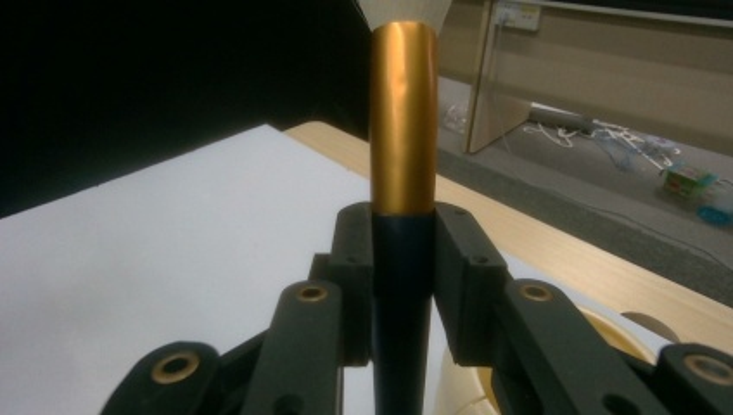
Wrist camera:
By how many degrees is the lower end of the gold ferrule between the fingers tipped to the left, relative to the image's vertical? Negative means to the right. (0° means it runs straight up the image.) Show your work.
Ends: lower 400,213; upper 407,21
Result: 2
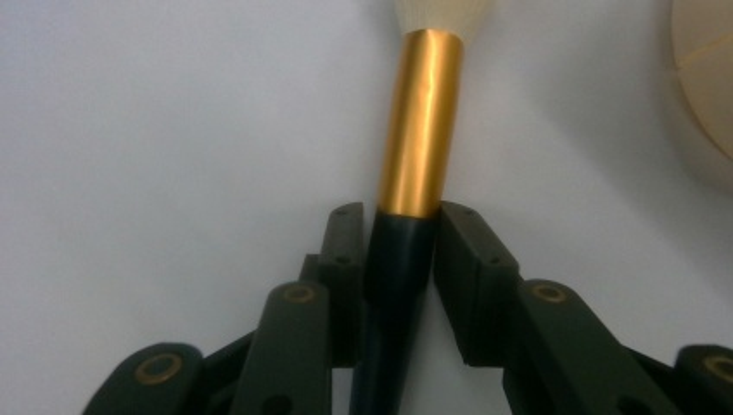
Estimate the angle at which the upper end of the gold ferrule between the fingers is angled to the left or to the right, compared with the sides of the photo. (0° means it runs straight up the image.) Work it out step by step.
Ends: upper 435,30; lower 407,216
Result: 9 deg to the right
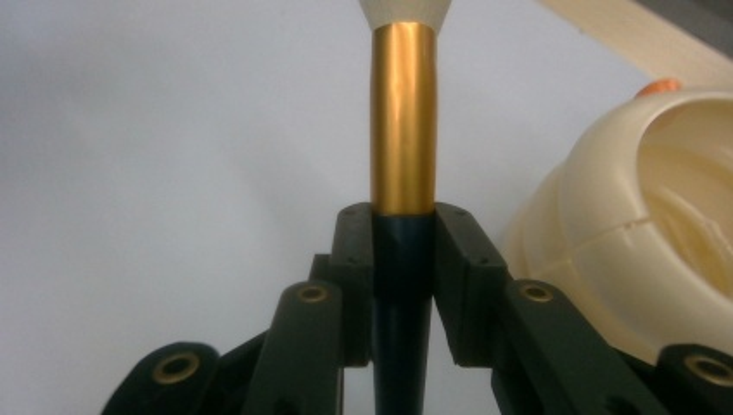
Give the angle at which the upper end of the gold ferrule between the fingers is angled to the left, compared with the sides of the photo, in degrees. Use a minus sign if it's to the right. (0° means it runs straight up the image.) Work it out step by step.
Ends: upper 406,22; lower 402,215
Result: -1
